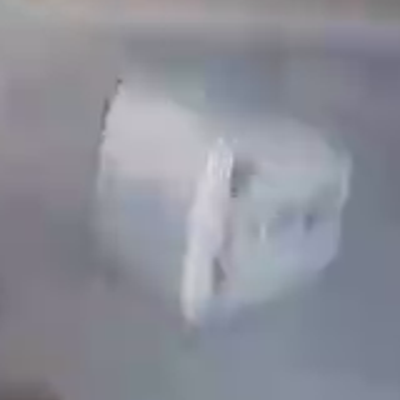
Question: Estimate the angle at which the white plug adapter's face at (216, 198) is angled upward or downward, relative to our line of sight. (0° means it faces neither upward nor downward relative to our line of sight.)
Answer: 33° downward

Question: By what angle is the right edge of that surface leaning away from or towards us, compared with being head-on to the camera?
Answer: 7° towards us

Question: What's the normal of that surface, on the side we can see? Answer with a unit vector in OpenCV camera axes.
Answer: (-0.12, 0.54, -0.83)

